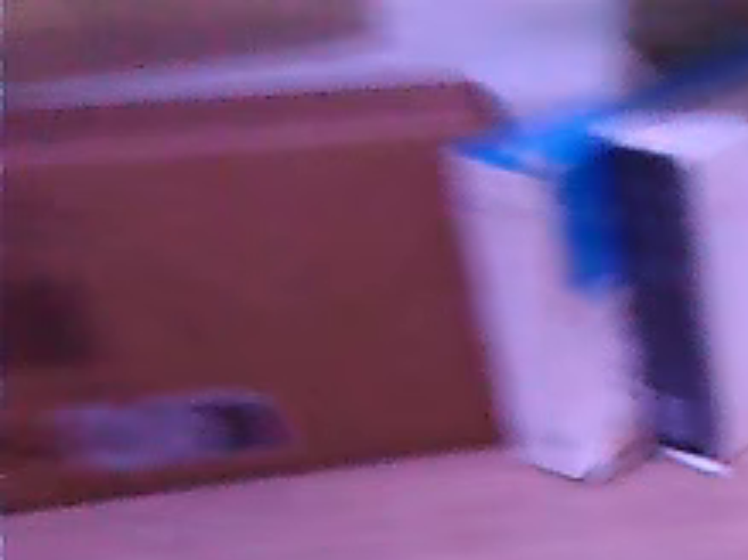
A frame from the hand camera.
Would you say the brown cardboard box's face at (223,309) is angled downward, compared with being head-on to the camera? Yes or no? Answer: yes
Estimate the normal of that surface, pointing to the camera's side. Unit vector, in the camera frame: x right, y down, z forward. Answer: x=0.03, y=0.33, z=-0.94
